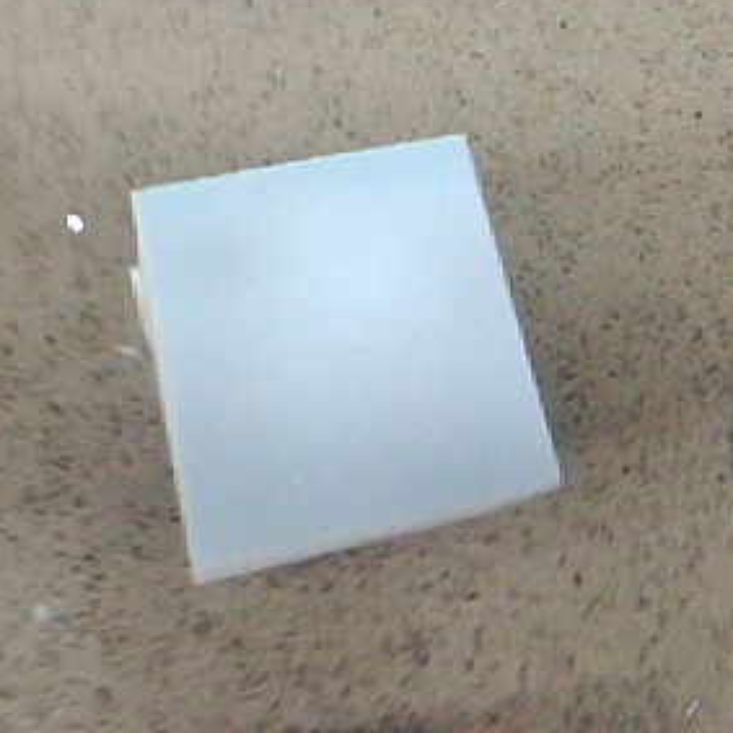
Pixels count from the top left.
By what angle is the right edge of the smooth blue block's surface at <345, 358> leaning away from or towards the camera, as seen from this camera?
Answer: away by 6 degrees
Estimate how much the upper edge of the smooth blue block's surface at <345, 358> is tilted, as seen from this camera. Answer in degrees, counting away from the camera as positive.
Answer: 10
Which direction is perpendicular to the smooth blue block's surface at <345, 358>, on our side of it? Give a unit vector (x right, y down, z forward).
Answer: x=0.12, y=-0.17, z=-0.98
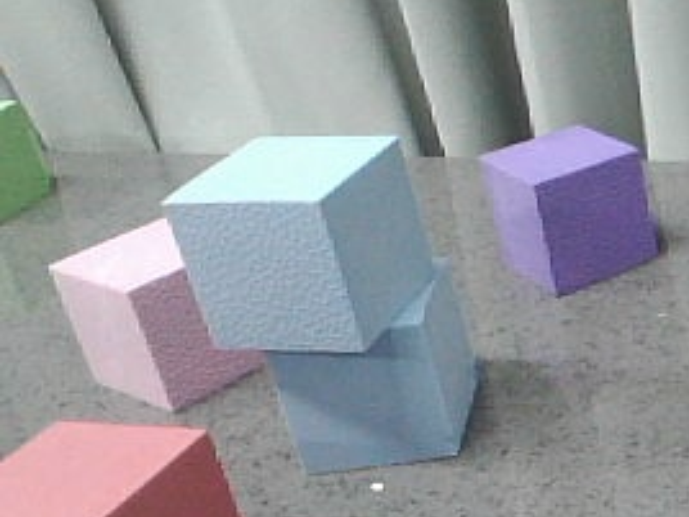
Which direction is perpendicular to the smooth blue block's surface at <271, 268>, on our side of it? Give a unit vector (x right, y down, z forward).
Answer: x=-0.45, y=0.46, z=-0.76
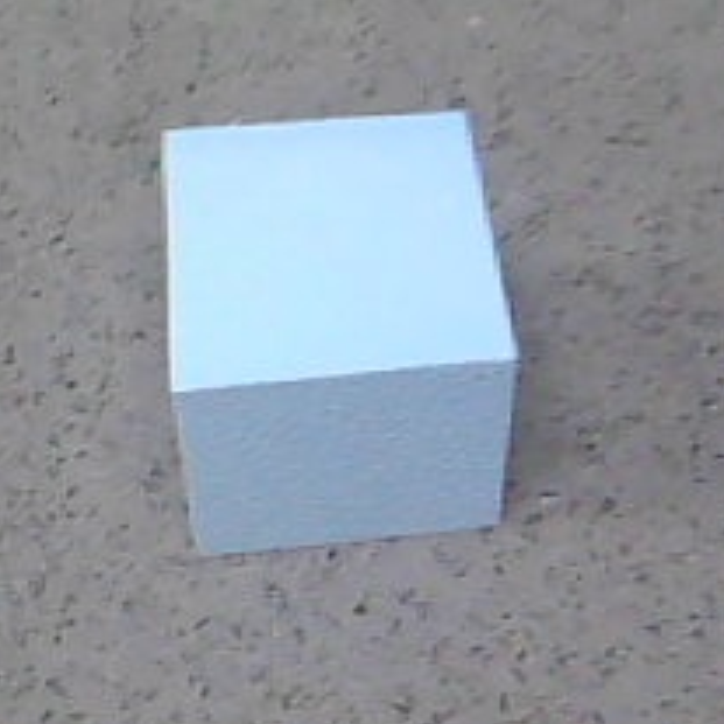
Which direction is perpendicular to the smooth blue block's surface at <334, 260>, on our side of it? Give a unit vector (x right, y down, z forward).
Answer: x=-0.01, y=-0.59, z=-0.81
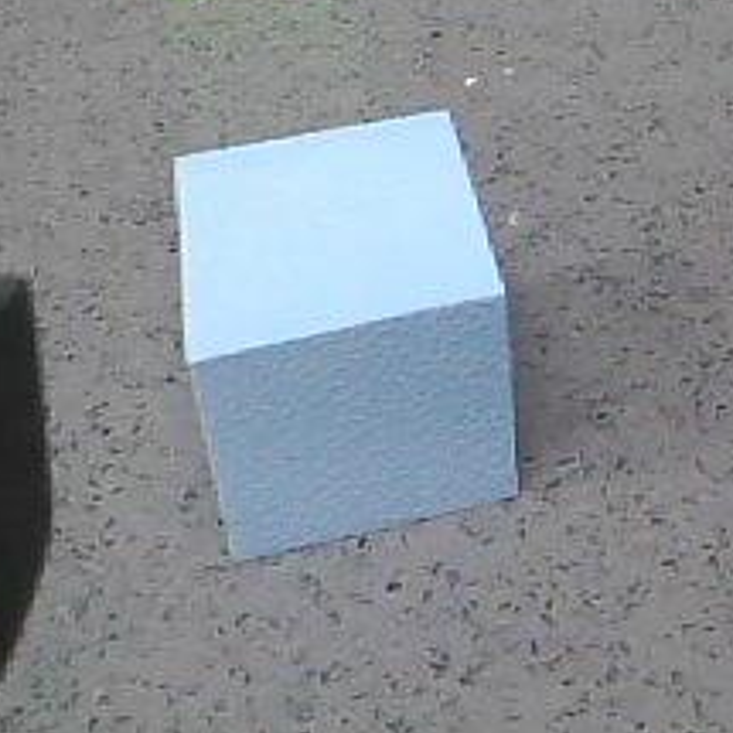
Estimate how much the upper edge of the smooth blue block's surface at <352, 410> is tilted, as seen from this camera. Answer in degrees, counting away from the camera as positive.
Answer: -47
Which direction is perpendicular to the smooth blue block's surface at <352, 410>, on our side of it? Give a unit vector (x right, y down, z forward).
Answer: x=0.14, y=0.70, z=-0.70
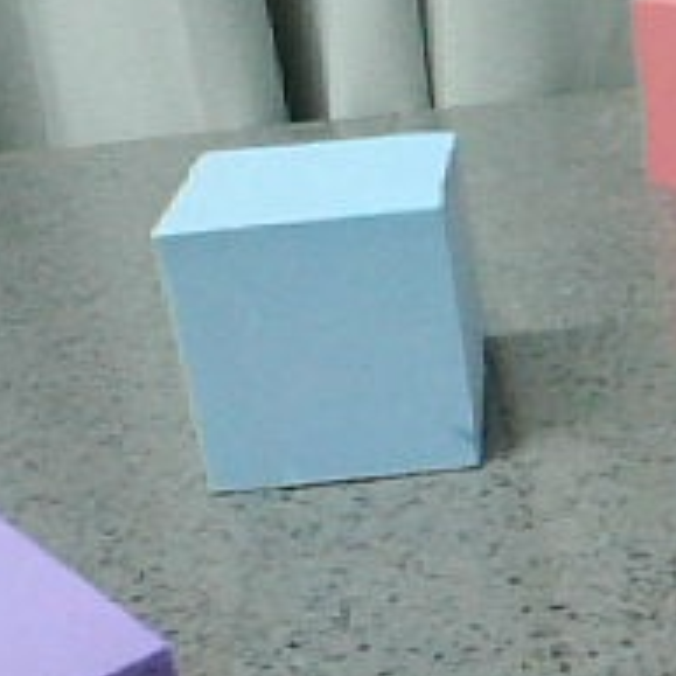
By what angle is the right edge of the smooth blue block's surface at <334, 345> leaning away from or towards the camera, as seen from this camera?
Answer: towards by 7 degrees
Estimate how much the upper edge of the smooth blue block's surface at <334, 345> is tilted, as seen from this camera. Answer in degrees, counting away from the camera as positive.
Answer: -22
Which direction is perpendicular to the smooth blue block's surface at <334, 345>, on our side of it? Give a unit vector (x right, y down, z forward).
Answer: x=-0.11, y=0.37, z=-0.92
